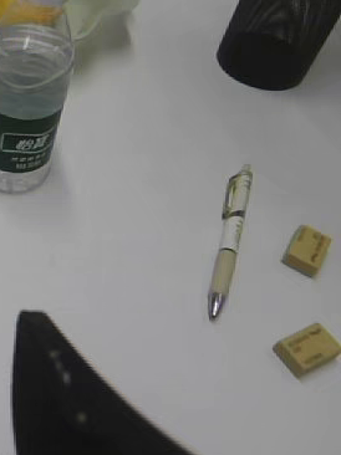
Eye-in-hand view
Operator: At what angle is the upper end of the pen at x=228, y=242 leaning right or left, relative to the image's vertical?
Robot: 11 deg right.
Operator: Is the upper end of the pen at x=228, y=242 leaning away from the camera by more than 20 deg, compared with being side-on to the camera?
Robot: Yes.
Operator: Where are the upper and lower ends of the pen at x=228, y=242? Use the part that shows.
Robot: x=243, y=164 and x=214, y=320
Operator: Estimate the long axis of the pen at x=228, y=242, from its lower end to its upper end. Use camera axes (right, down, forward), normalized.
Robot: (0.19, -0.72, 0.67)
